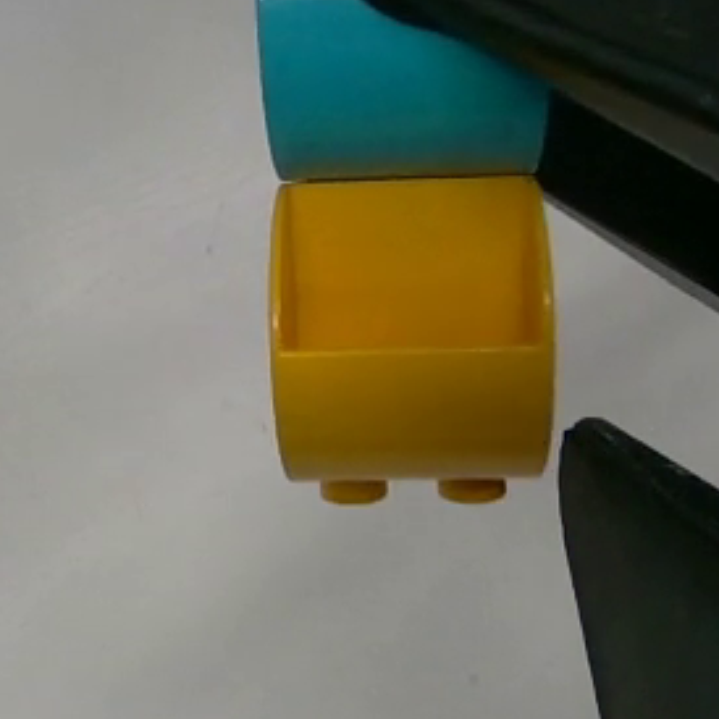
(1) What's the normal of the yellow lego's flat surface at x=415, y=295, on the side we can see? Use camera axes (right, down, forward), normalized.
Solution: (-0.06, 0.00, -1.00)
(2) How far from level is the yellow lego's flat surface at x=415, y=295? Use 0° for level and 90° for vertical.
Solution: 29°.
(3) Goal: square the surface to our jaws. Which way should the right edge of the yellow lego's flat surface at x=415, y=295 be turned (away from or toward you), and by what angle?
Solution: Turn it 6° away from me.
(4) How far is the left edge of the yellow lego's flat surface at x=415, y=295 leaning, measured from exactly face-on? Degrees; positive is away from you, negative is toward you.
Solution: 0
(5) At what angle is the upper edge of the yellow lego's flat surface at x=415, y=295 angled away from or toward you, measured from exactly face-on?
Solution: 3° away from me.
